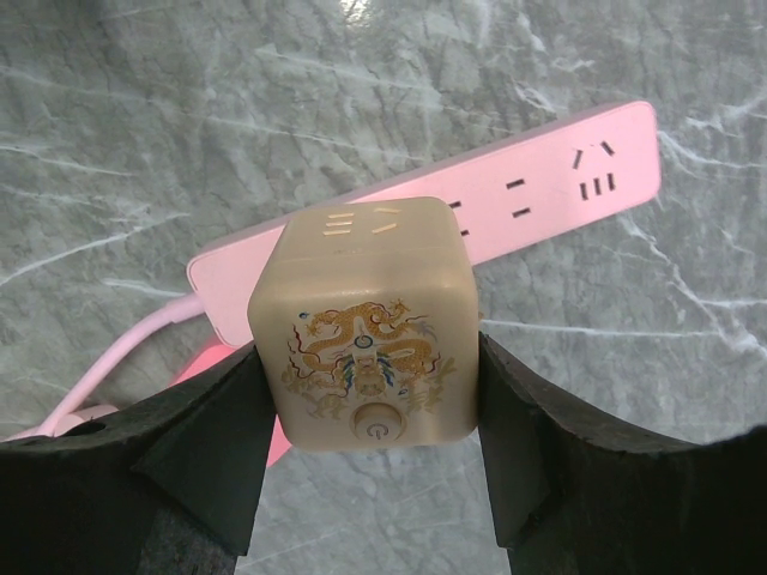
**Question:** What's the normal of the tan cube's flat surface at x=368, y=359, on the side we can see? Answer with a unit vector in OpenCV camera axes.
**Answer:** x=-0.01, y=0.46, z=-0.89

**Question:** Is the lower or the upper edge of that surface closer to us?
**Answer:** Upper

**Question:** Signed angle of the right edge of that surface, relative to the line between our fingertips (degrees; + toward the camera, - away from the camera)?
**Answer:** -1

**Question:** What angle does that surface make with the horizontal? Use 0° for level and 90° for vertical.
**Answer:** 11°

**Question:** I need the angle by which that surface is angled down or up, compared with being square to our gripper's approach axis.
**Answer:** 23° up

